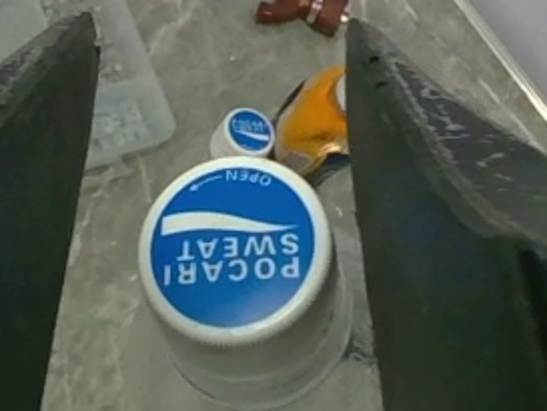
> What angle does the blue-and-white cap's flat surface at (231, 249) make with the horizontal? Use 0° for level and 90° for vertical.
31°.
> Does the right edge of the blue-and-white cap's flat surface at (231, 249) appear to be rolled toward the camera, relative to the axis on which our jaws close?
Yes.
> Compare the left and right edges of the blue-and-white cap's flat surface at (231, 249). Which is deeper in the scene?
The left edge.
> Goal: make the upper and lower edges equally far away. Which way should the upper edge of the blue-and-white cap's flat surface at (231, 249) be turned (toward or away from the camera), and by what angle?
Turn it toward the camera by 20°.
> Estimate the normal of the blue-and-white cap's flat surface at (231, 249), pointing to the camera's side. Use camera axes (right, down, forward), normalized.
(-0.14, -0.38, -0.91)
